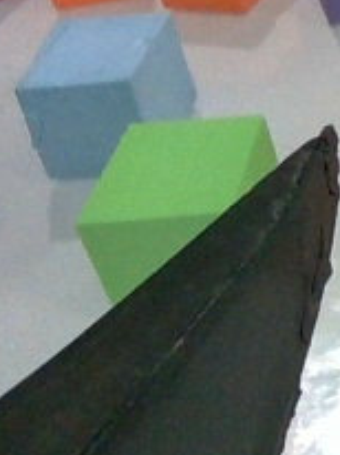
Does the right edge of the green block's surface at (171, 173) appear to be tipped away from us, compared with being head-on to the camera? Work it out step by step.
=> Normal (right, down, forward): x=-0.30, y=-0.66, z=-0.69
Result: No
